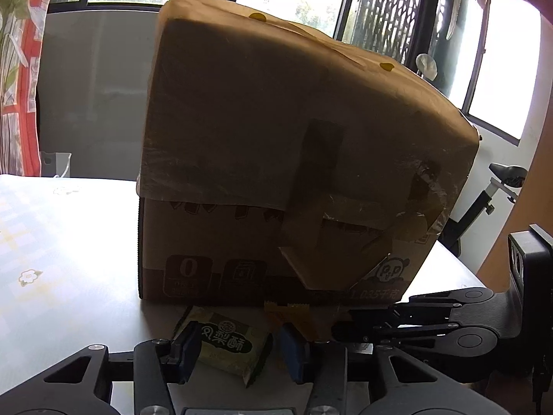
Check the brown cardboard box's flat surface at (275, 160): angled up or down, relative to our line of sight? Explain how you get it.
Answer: Normal (right, down, forward): (0.27, 0.46, -0.85)
Result: down
